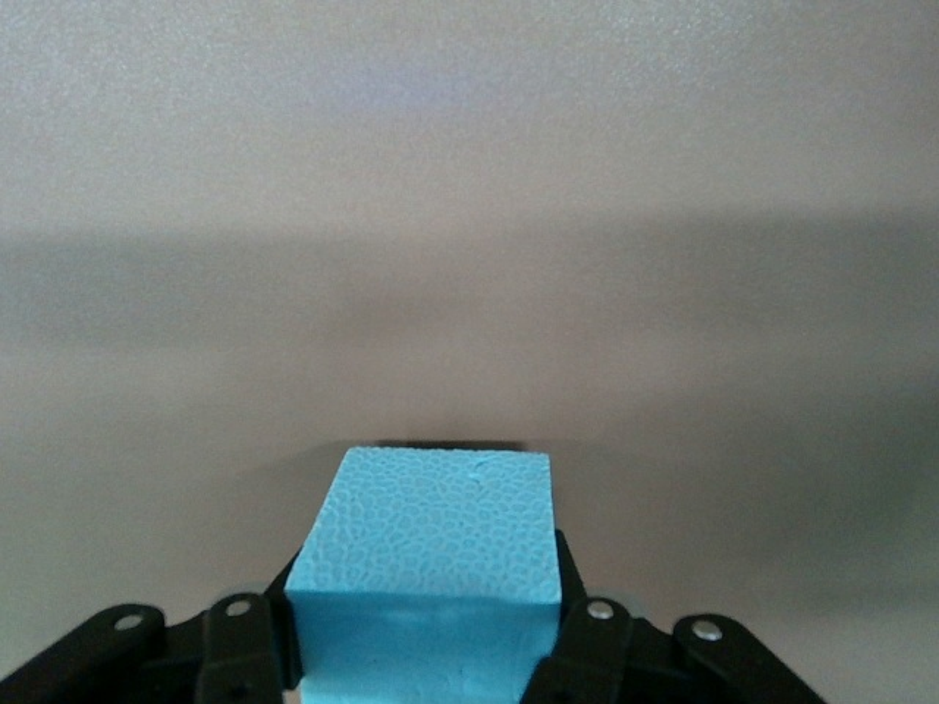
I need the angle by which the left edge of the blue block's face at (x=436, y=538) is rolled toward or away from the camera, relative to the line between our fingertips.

4° toward

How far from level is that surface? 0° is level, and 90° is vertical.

84°

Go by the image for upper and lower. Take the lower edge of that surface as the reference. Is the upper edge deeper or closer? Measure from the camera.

Deeper

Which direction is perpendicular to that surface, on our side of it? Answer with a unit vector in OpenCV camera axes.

x=0.04, y=-0.90, z=-0.44

